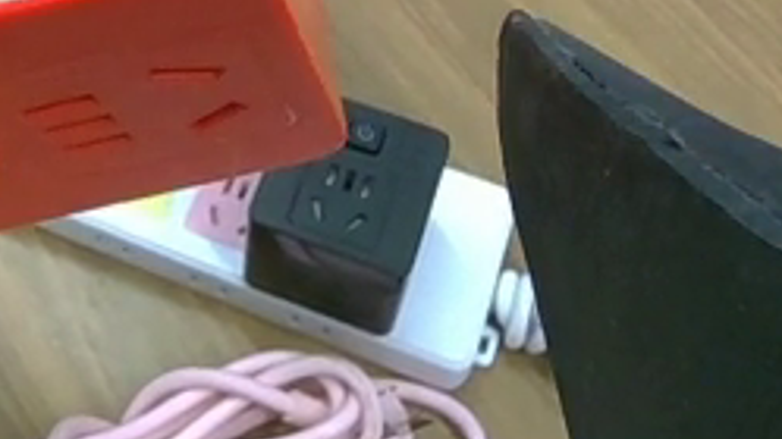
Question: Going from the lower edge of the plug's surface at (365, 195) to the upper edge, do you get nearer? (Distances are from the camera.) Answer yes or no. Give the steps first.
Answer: Normal (right, down, forward): [0.10, -0.38, -0.92]
Result: No

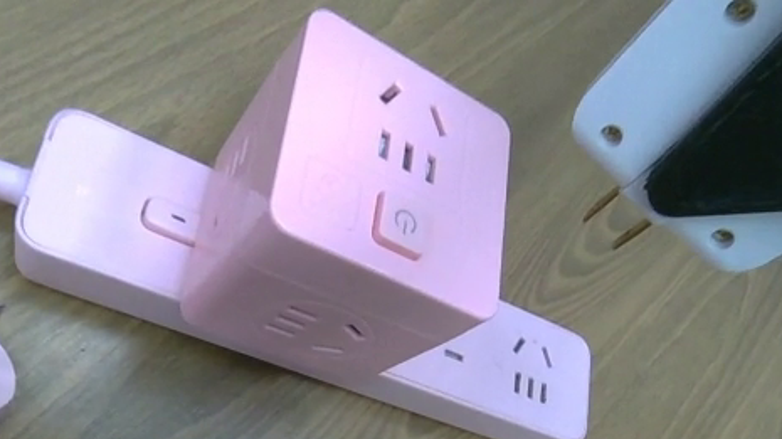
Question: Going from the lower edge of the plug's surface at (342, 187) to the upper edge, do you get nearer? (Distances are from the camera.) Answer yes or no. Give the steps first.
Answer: Normal (right, down, forward): [0.54, -0.44, -0.72]
Result: No

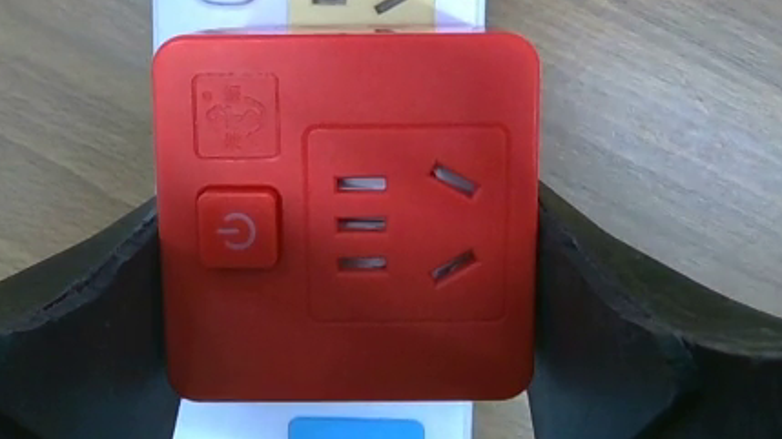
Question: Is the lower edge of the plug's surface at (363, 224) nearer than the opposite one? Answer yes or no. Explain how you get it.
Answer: Normal (right, down, forward): [0.00, 0.28, -0.96]
Result: No

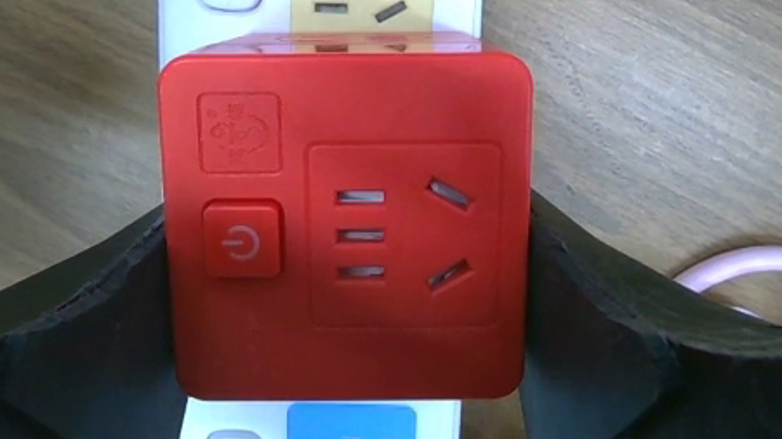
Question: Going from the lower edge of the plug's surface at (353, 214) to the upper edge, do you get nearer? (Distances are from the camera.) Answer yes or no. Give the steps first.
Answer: Normal (right, down, forward): [0.03, 0.37, -0.93]
Result: Yes

